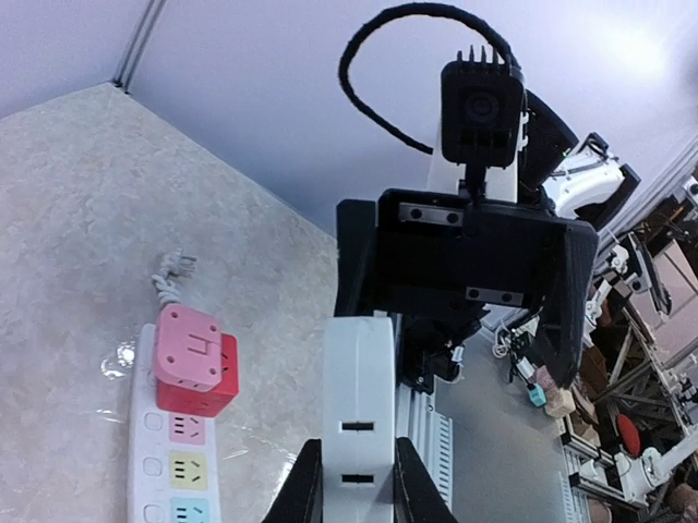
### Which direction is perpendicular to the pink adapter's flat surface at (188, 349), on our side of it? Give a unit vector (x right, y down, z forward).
(0.69, -0.57, -0.46)

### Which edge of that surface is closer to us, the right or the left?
left

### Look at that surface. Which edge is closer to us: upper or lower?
lower

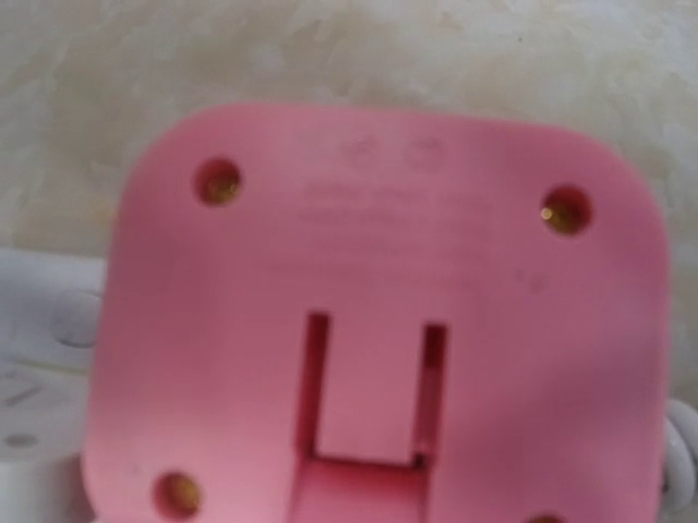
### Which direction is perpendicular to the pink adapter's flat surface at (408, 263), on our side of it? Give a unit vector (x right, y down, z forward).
(-0.09, -0.18, -0.98)

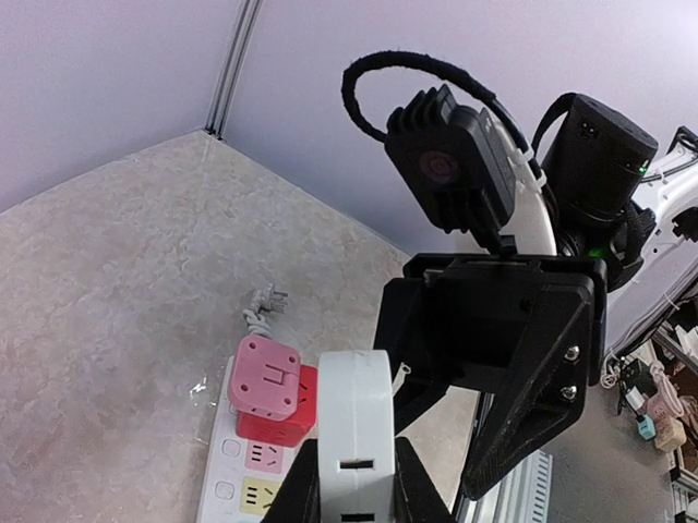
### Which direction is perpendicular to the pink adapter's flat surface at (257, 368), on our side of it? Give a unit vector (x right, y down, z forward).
(0.50, -0.64, -0.58)

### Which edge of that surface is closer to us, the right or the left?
left

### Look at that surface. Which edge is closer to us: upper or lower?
lower

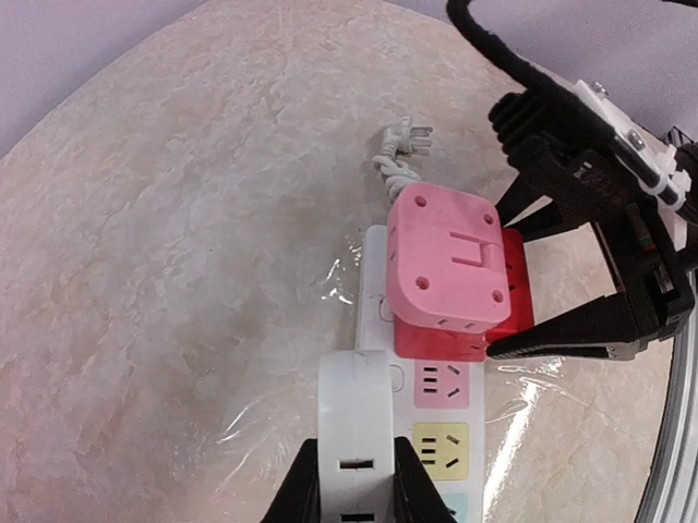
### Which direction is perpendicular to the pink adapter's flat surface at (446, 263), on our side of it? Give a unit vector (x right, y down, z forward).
(0.22, -0.41, -0.89)

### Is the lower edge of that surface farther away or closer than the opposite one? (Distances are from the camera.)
closer

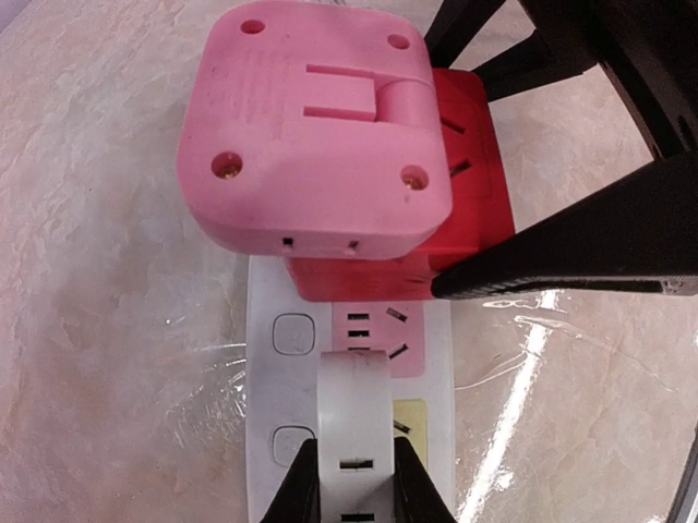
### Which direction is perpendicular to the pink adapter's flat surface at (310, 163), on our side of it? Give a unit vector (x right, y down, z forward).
(0.18, -0.27, -0.95)

